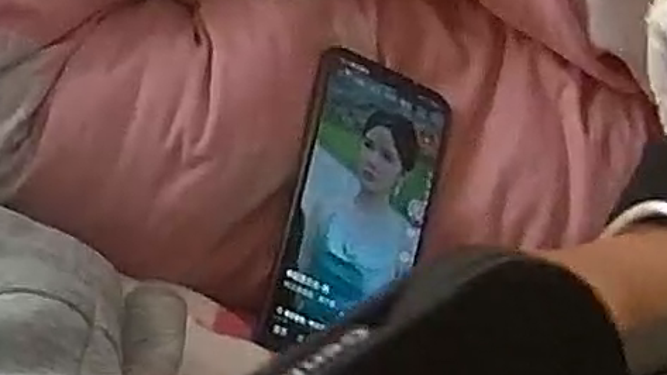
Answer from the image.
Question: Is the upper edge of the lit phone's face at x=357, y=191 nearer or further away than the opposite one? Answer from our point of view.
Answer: Further away.

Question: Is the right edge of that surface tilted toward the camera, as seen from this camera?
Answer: No.

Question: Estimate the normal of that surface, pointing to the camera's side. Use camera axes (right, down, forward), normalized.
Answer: [0.18, -0.14, -0.97]

